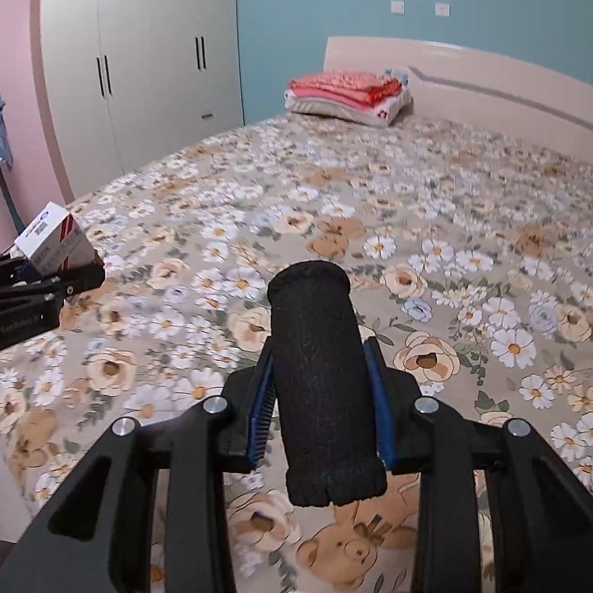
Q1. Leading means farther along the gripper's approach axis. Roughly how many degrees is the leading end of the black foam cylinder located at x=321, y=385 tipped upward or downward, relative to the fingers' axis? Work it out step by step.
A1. Ends: upper x=303, y=262; lower x=340, y=505
Axis, lower to upper (right, down, forward): [-0.09, -0.81, 0.58]
Fingers: [0.08, -0.33, 0.94]
Result: upward by 36 degrees

